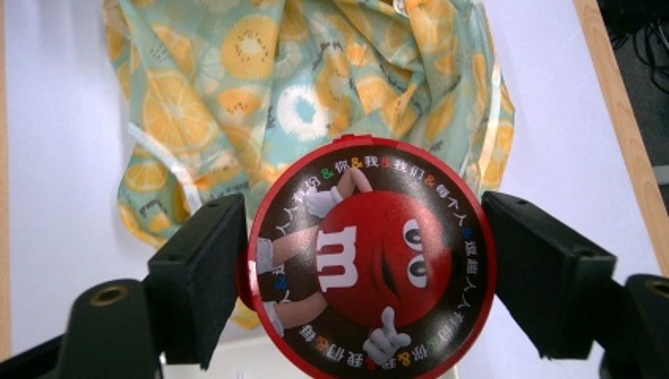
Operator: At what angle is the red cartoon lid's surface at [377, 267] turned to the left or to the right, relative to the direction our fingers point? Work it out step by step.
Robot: Normal (right, down, forward): (0.06, -0.06, -1.00)
Fingers: (-0.01, -0.31, 0.95)
Result: right by 3 degrees
